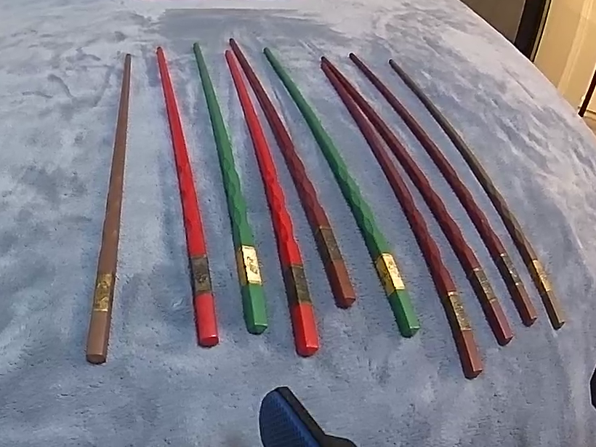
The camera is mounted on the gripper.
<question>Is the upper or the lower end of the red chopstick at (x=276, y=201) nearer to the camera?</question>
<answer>Lower.</answer>
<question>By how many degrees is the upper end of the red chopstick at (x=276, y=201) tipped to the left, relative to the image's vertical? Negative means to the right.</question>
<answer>15</answer>
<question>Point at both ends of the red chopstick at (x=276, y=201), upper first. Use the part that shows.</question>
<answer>(x=227, y=50) and (x=308, y=356)</answer>
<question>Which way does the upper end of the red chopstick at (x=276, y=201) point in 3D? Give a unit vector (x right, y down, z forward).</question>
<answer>x=-0.21, y=-0.74, z=0.64</answer>
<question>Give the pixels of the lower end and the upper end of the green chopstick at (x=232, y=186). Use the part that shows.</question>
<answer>(x=258, y=333) and (x=194, y=43)</answer>
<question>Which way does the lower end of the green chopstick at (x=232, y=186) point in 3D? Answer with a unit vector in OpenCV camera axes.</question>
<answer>x=0.22, y=0.73, z=-0.64</answer>
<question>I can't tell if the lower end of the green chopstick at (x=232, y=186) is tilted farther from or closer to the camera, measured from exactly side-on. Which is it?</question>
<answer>Closer.</answer>
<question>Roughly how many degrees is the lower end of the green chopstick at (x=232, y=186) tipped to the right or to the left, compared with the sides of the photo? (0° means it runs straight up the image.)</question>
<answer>Right by 12 degrees.</answer>
